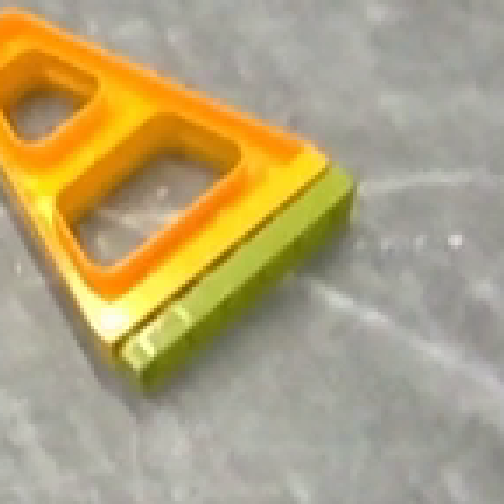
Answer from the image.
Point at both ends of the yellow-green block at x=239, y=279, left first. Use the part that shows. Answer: x=129, y=374 and x=355, y=179
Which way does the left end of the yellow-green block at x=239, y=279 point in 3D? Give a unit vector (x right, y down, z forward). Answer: x=-0.70, y=0.66, z=-0.29
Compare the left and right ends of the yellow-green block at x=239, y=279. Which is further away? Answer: right
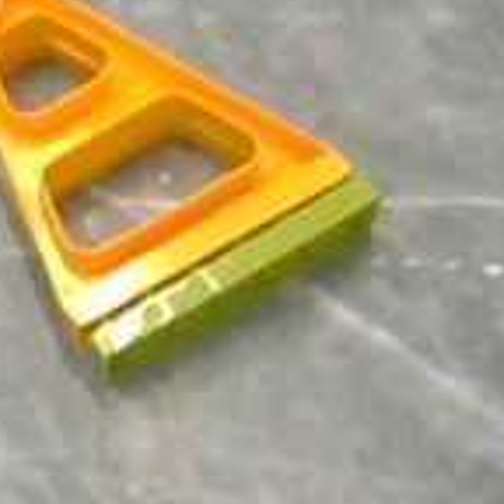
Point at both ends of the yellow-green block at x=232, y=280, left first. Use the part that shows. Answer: x=95, y=362 and x=381, y=192
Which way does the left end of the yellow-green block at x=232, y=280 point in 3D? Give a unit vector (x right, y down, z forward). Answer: x=-0.79, y=0.56, z=-0.23
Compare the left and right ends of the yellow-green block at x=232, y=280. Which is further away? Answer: right
